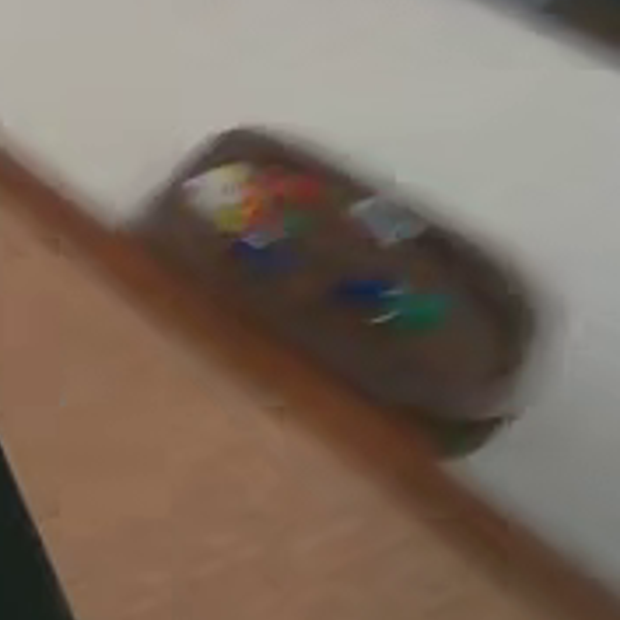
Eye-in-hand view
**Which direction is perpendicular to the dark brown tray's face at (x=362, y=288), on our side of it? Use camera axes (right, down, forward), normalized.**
[0.45, -0.72, -0.52]

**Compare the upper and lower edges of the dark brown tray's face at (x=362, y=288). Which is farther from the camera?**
Upper.

